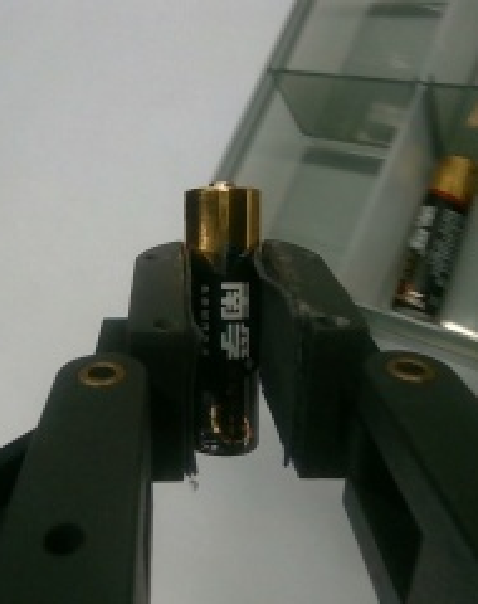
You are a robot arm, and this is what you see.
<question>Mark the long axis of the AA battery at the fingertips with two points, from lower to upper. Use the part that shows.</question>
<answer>(x=230, y=454) and (x=221, y=182)</answer>
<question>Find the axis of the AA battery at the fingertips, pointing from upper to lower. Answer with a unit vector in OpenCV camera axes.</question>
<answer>[0.03, 1.00, -0.04]</answer>
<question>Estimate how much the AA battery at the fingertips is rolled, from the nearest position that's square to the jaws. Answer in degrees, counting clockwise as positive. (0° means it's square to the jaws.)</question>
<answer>-2</answer>
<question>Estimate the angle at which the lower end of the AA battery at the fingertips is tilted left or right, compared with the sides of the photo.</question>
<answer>2° right</answer>
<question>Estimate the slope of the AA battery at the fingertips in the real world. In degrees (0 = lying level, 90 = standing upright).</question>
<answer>16°</answer>
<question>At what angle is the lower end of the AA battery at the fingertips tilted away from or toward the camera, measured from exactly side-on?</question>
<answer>1° toward</answer>
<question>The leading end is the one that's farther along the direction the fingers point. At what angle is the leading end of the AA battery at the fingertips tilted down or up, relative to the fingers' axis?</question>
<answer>70° up</answer>
